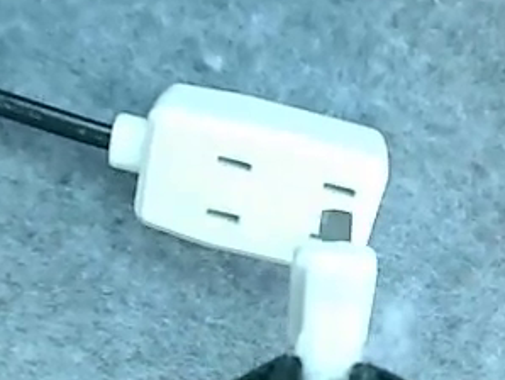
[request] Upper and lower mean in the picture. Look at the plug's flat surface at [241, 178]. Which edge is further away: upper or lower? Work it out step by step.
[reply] Normal (right, down, forward): x=-0.18, y=0.36, z=-0.91
Result: The lower edge
